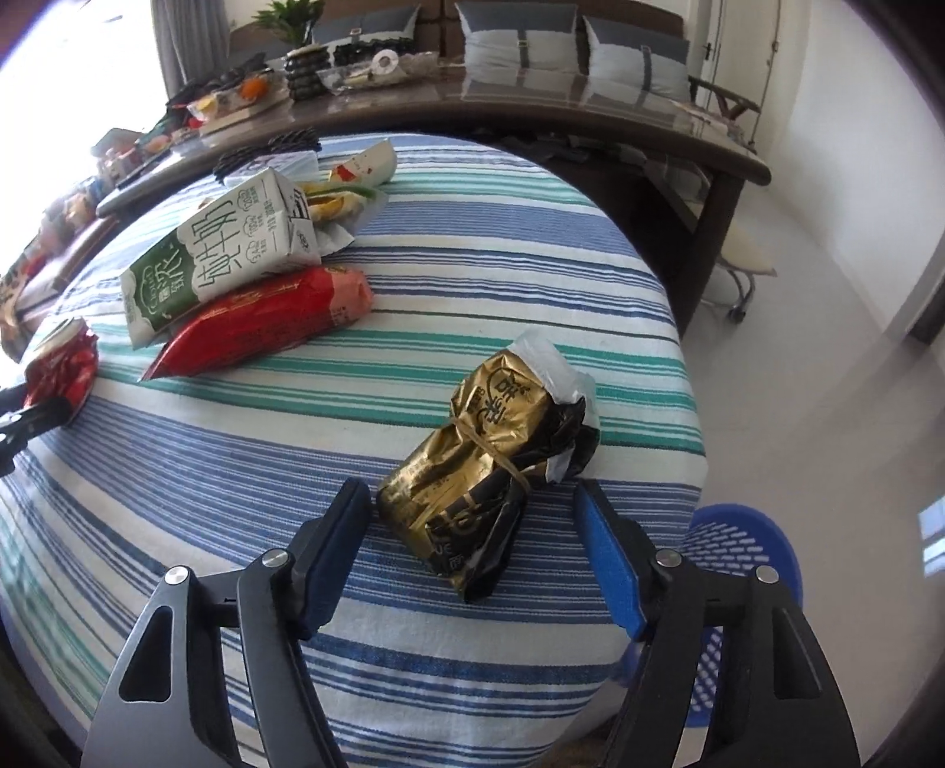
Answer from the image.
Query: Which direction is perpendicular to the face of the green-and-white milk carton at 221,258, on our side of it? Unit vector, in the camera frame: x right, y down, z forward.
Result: (0.01, 0.10, -0.99)
